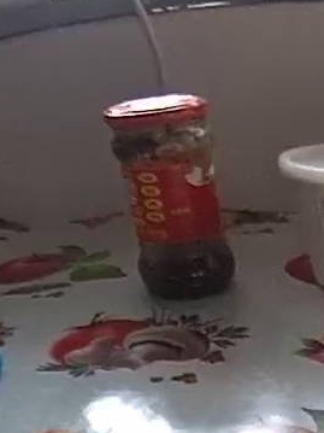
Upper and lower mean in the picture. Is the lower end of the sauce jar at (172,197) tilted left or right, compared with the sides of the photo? right
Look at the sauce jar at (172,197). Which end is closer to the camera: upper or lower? upper
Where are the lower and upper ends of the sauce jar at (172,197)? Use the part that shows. (191,300) and (149,96)
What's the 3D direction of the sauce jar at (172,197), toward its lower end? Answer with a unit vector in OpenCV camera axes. [0.16, 0.94, 0.29]
